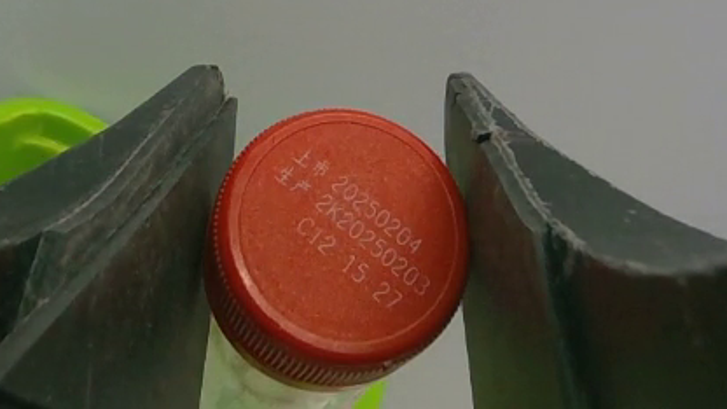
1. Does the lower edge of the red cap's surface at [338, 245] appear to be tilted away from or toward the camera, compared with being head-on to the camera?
Toward
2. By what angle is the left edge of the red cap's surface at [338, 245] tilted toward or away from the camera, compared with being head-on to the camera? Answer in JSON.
{"direction": "toward", "degrees": 12}
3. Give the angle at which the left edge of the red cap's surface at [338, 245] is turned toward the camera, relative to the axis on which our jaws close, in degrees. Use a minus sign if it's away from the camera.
14
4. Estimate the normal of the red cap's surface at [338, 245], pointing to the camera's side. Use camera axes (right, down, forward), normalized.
[0.23, -0.28, -0.93]
